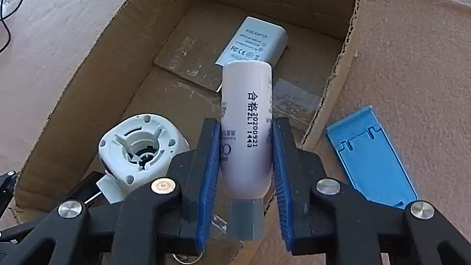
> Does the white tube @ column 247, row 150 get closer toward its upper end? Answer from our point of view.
yes
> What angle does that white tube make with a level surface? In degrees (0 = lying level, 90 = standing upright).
20 degrees
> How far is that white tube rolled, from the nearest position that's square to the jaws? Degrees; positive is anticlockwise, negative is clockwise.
1
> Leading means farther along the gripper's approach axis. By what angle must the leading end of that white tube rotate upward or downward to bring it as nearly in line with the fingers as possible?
turn it 64 degrees downward
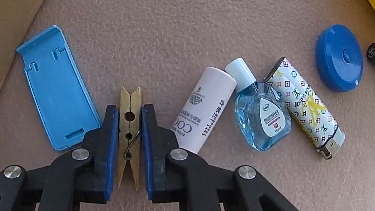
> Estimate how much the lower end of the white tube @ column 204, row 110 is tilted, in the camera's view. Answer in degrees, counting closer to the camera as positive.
5
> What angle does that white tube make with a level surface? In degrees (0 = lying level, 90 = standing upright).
2 degrees
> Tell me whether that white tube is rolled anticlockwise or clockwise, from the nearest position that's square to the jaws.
clockwise
